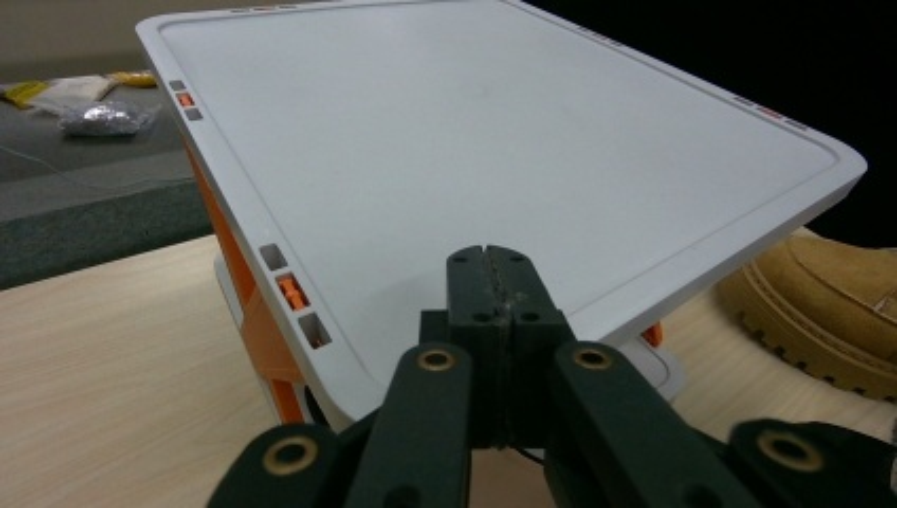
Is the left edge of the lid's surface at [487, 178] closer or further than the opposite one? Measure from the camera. closer
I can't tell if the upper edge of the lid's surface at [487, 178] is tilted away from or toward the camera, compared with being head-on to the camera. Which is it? away
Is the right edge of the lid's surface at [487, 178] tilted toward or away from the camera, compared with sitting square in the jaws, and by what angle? 6° away
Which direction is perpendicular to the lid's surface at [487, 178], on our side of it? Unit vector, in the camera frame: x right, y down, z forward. [0.10, -0.72, -0.68]
